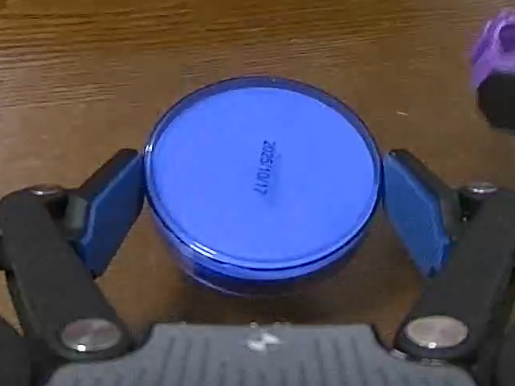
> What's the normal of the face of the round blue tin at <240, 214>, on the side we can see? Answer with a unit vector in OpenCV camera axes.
[0.03, -0.49, -0.87]
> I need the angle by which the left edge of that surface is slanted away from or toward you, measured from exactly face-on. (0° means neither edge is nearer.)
toward by 1°
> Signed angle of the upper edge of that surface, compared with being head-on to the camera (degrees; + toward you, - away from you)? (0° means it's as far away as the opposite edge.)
-27
